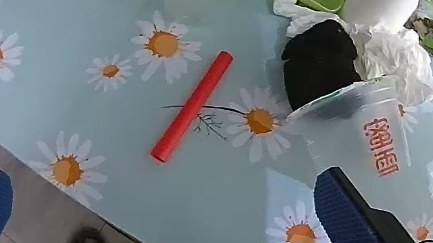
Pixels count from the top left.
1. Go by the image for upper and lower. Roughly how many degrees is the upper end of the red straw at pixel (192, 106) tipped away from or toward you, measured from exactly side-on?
21° away
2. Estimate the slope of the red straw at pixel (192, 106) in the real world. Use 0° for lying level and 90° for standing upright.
0°
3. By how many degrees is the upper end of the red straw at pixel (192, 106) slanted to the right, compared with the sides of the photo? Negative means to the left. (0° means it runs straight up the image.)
34
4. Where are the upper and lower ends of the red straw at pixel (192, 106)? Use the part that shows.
(228, 52) and (156, 159)
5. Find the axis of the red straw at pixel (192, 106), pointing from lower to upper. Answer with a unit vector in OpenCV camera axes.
[0.50, -0.79, 0.35]
